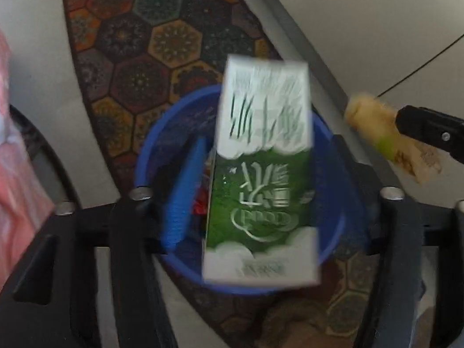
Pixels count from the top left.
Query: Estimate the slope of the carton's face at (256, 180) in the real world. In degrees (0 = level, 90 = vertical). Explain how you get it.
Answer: Normal (right, down, forward): [-0.12, -0.12, -0.99]
Up: [0.21, -0.12, -0.97]
Result: 19°
